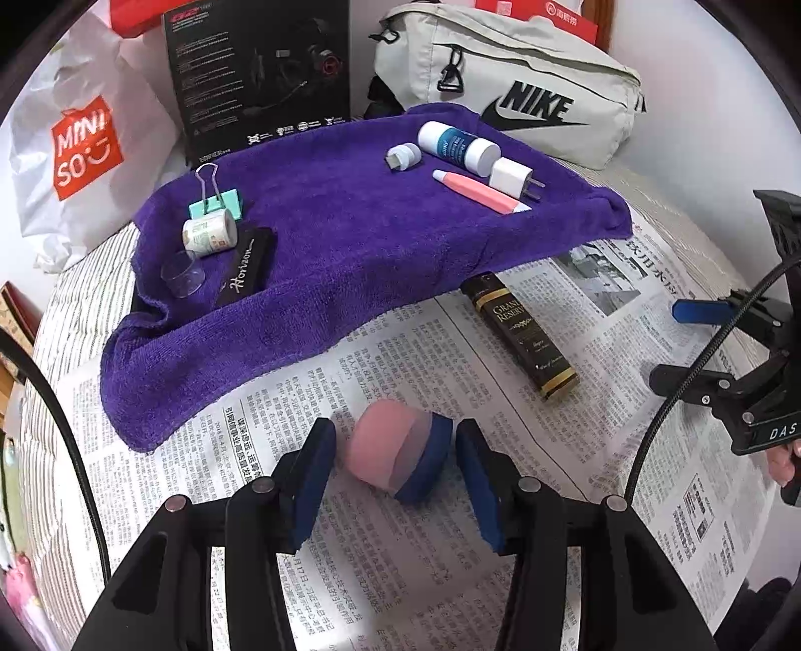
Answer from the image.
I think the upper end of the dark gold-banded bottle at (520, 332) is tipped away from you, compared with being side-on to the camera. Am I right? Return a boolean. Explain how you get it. Ends: upper (471, 274); lower (564, 393)
Axis, lower to upper (right, down, forward): (-0.44, -0.72, 0.53)
Result: true
